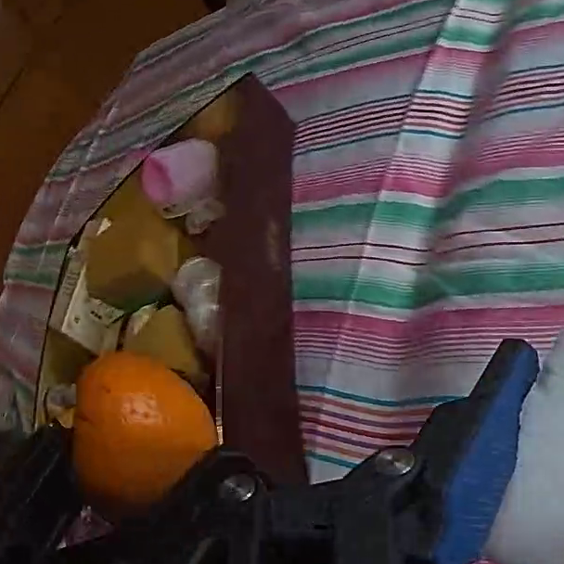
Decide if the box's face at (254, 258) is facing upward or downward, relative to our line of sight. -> up
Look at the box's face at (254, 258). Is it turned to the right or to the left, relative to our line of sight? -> right
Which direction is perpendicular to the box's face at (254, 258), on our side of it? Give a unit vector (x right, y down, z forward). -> [0.75, -0.42, -0.52]
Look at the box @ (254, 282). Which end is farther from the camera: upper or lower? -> upper
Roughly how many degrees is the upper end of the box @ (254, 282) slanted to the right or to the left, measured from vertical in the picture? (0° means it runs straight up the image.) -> 1 degree left
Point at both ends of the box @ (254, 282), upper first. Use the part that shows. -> (268, 78) and (276, 485)
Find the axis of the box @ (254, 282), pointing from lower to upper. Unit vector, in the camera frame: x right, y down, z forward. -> [-0.03, -0.80, 0.60]
